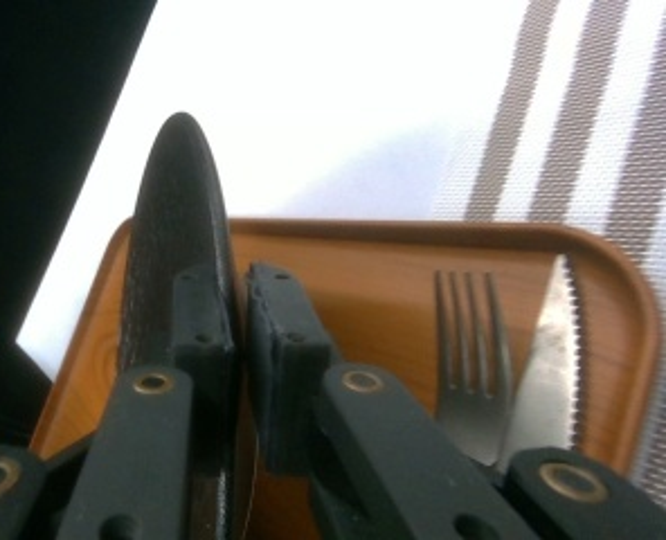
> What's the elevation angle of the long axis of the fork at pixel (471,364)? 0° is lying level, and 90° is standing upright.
1°
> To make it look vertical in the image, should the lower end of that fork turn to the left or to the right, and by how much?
turn it 3° left
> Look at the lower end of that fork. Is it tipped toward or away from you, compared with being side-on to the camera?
toward
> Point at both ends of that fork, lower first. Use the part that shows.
(477,463) and (465,271)
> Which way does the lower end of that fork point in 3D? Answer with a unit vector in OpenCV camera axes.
[-0.05, 0.90, -0.44]
